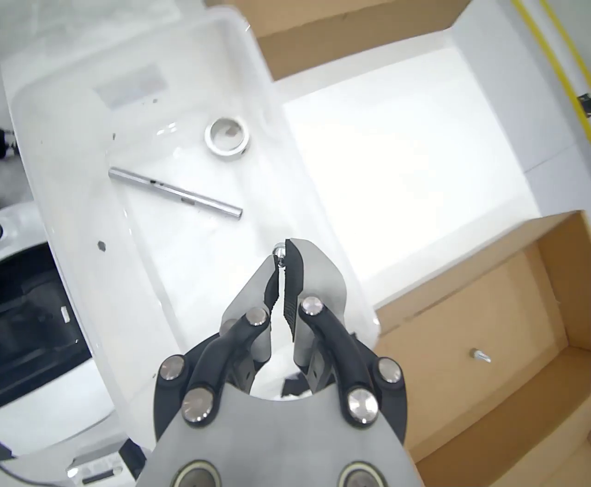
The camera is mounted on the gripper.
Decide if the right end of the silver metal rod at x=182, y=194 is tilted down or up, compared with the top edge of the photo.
down
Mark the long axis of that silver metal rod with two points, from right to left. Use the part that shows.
x=242, y=214 and x=108, y=170
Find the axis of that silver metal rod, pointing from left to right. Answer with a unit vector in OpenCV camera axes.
x=0.94, y=0.32, z=0.09
